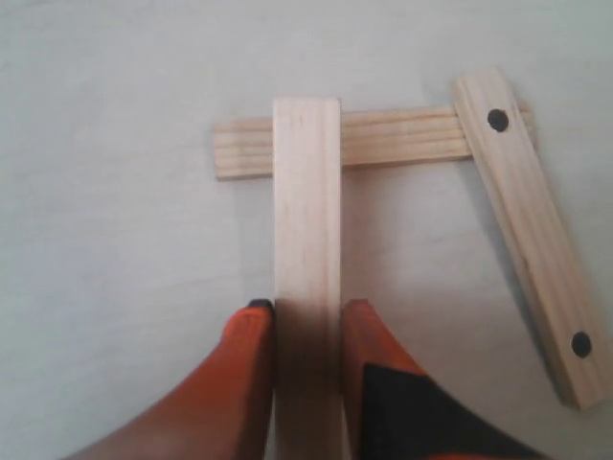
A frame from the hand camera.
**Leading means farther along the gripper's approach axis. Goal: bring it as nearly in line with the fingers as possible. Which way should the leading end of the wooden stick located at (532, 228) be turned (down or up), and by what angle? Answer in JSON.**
{"turn": "down", "degrees": 57}

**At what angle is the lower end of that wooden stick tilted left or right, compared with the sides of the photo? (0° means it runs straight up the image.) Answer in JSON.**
{"direction": "right", "degrees": 20}

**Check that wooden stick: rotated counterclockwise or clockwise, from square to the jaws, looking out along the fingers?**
counterclockwise

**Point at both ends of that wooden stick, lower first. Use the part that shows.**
(597, 405) and (475, 71)

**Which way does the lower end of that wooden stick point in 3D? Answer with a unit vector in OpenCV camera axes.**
x=0.25, y=0.95, z=-0.16

